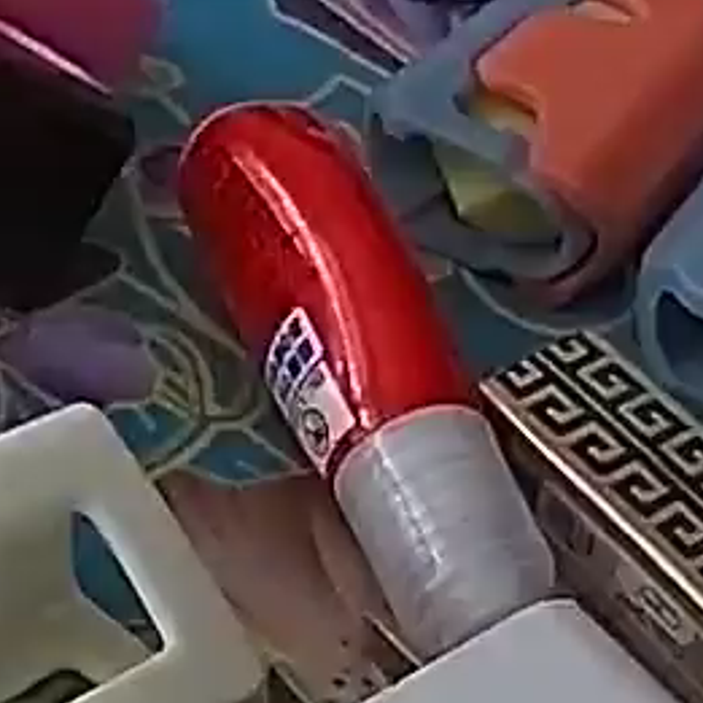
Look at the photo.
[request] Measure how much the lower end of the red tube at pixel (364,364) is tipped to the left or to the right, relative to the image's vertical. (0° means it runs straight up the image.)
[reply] To the right by 26°.
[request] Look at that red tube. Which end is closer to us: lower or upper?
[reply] The lower end.
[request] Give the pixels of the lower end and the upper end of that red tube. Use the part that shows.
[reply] (489,630) and (229,104)
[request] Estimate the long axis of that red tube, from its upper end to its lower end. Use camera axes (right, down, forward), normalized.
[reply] x=0.38, y=0.77, z=-0.51
